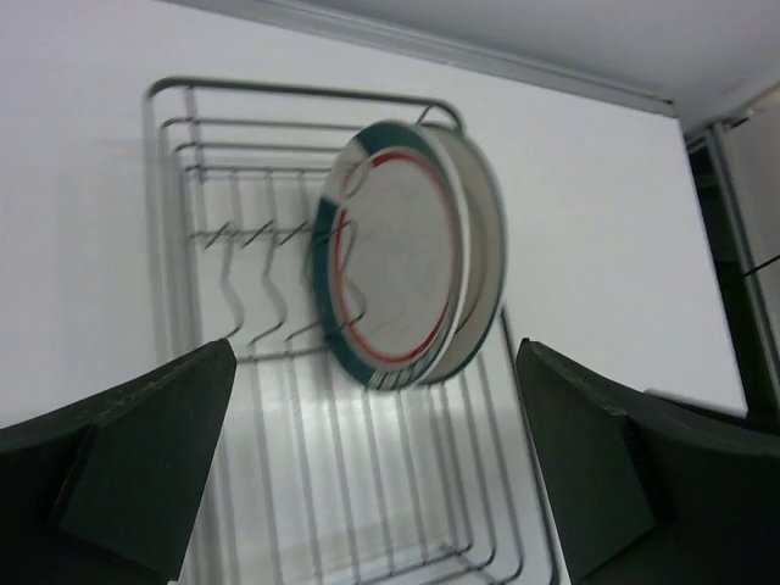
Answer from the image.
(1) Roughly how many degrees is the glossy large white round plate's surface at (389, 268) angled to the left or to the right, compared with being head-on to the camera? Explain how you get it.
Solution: Normal (right, down, forward): (-0.79, -0.01, -0.62)
Result: Left by 52°.
